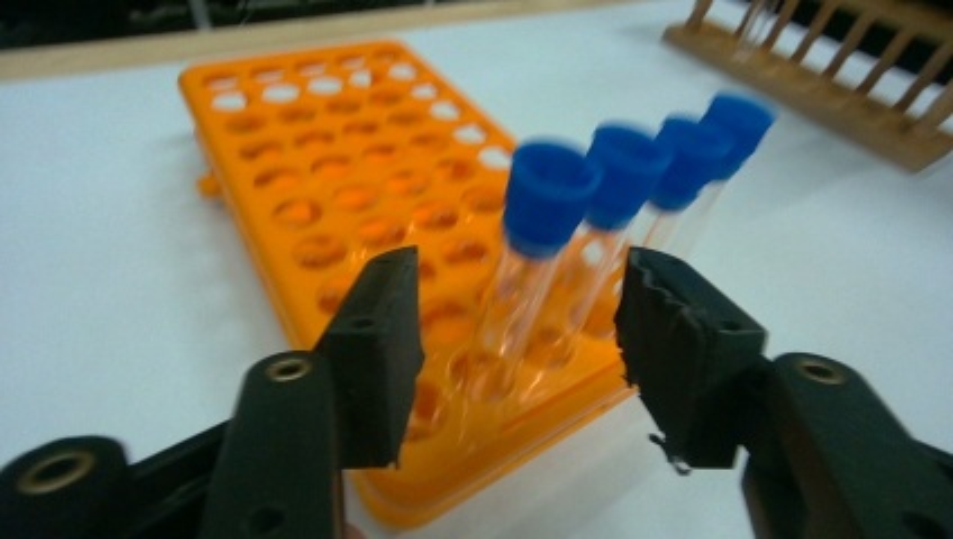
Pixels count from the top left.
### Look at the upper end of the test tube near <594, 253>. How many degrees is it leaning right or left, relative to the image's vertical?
22 degrees right.

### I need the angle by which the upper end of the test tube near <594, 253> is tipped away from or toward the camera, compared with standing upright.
7 degrees toward.

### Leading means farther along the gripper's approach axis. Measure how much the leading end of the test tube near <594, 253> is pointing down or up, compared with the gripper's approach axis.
54 degrees down.

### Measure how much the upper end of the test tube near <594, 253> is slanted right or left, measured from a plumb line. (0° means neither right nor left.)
0 degrees.

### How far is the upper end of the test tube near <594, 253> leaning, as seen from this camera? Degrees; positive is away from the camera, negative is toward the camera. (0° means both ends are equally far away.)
-52

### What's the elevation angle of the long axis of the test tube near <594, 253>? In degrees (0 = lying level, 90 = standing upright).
83 degrees.

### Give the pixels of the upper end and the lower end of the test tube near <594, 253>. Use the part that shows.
<642, 130> and <547, 369>

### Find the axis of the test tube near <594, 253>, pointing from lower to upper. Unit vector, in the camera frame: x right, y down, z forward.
x=0.06, y=-0.60, z=-0.80

